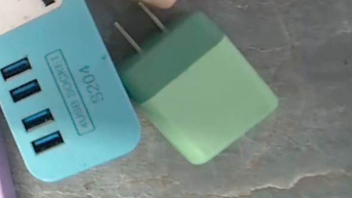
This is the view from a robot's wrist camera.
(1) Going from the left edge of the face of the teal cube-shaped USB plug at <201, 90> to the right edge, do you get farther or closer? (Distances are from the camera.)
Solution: Farther
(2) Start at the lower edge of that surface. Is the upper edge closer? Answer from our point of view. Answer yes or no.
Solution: Yes
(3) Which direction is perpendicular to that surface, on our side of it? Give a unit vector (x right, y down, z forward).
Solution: [0.29, 0.16, -0.94]
